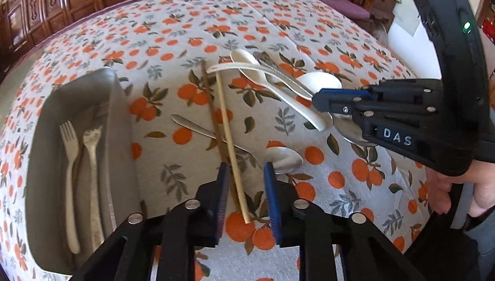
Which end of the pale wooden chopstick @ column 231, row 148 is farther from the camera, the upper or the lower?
Upper

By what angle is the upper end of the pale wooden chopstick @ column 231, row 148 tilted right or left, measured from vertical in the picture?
12 degrees left

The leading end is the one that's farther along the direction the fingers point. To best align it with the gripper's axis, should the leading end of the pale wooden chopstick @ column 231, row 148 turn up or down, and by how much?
Turn it 39 degrees down

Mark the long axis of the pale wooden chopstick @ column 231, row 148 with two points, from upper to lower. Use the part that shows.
column 216, row 72 and column 247, row 223

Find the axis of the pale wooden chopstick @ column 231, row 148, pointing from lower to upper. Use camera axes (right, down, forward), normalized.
[-0.22, -0.85, 0.48]

